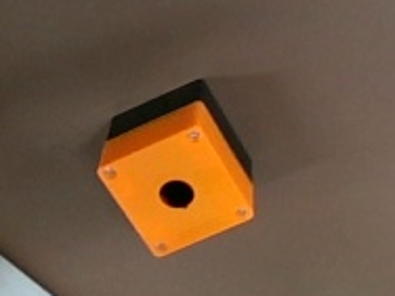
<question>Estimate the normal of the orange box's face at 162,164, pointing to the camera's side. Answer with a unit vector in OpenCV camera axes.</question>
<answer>x=-0.05, y=0.55, z=-0.84</answer>
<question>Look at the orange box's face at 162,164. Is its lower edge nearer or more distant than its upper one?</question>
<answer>more distant</answer>
